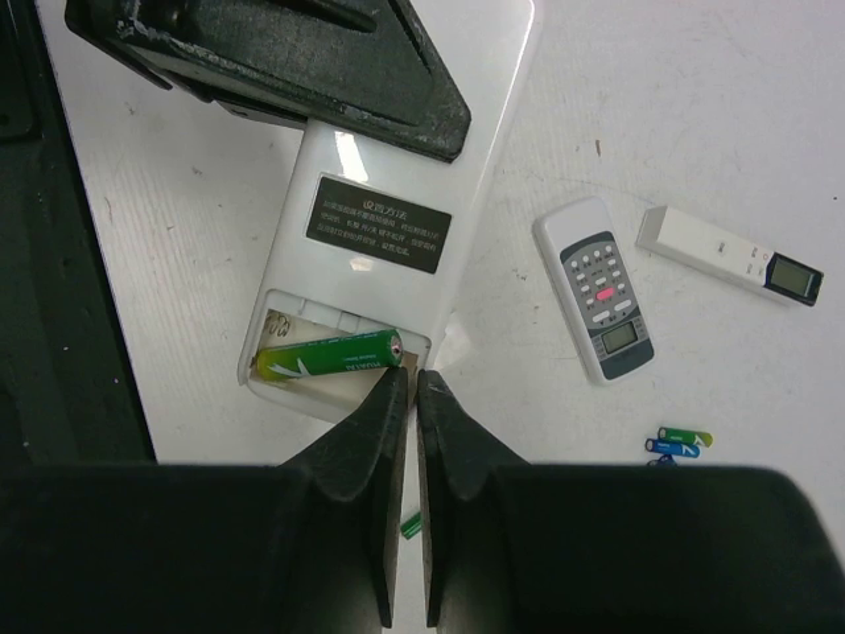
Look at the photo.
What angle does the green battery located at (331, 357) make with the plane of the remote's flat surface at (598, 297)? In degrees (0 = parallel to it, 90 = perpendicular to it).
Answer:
22 degrees
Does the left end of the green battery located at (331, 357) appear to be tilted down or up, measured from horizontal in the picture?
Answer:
down
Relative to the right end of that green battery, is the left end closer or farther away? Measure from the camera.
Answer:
farther away
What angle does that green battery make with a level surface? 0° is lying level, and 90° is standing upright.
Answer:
23 degrees
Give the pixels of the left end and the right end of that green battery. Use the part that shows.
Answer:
(256, 368) and (402, 346)
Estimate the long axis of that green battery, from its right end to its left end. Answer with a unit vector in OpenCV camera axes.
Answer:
x=-0.97, y=0.16, z=0.20
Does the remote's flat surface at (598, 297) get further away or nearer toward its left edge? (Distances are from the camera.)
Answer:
nearer
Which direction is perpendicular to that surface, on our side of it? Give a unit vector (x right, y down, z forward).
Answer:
x=0.20, y=0.05, z=-0.98
